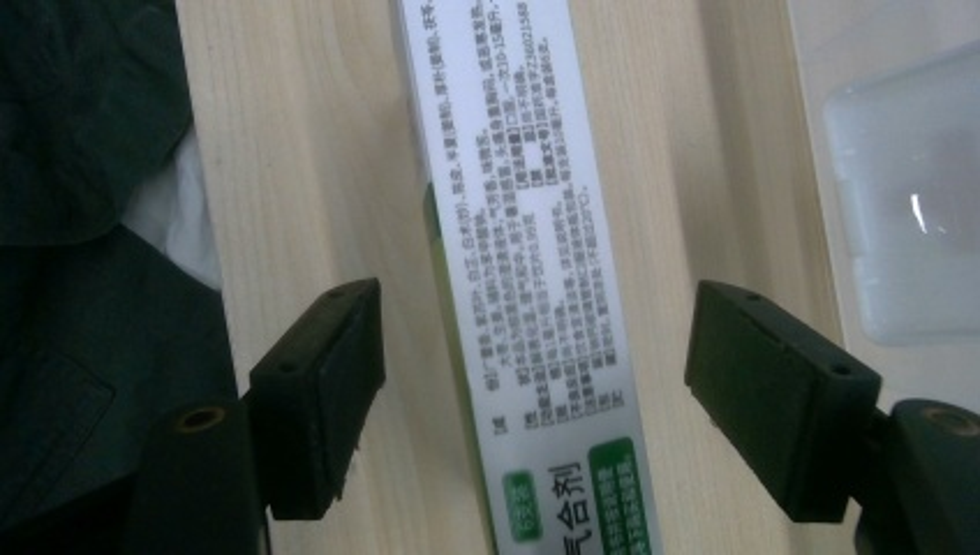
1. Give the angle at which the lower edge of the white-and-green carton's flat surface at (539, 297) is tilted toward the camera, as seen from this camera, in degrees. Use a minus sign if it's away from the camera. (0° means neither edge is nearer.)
-2
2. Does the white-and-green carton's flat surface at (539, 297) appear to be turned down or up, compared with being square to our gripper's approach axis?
up
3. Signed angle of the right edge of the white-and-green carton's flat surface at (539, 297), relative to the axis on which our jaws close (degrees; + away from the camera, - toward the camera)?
7
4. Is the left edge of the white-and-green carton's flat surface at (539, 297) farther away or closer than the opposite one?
closer
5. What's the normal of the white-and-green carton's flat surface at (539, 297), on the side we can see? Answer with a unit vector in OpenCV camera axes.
x=0.13, y=0.00, z=-0.99
